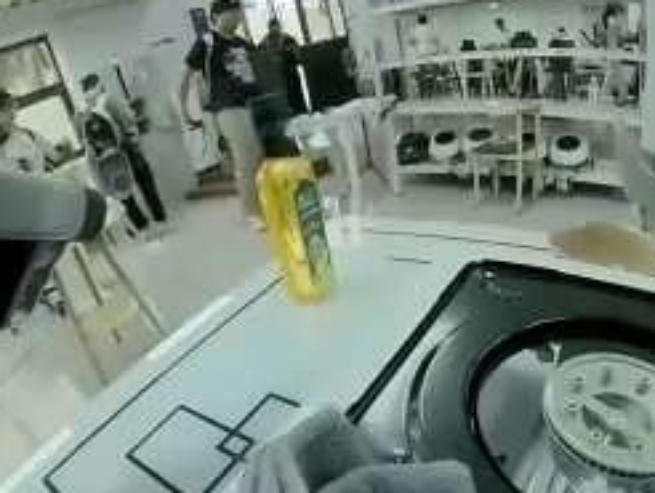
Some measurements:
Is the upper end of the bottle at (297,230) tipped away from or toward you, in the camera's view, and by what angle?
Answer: 19° toward.
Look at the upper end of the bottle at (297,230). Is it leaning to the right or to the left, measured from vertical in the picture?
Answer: Left.
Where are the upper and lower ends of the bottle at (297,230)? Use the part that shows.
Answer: (281,156) and (312,301)
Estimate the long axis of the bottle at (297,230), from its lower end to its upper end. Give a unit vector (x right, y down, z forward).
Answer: (-0.16, -0.92, -0.36)
